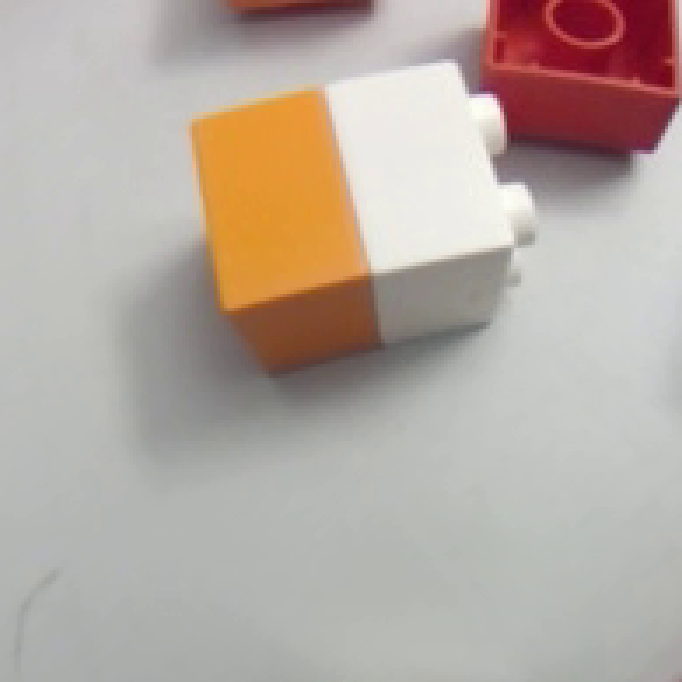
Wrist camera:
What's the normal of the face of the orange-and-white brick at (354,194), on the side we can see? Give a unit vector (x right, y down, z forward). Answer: x=-0.08, y=-0.30, z=-0.95
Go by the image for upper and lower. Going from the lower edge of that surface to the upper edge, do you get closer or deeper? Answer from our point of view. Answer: Deeper.
